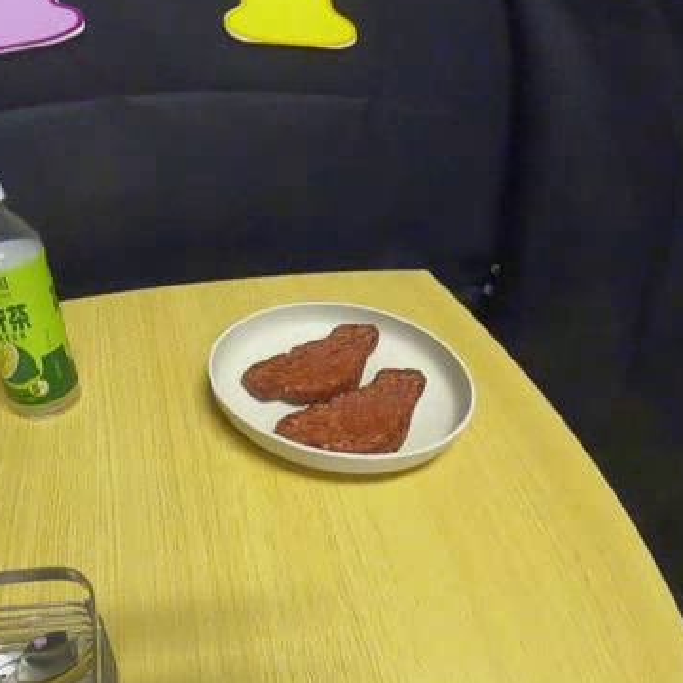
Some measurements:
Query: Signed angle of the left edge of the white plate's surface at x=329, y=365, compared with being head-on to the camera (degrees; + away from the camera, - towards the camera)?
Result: -5
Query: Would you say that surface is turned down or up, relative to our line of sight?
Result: up
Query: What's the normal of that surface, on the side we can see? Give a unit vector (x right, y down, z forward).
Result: (0.06, -0.83, -0.56)
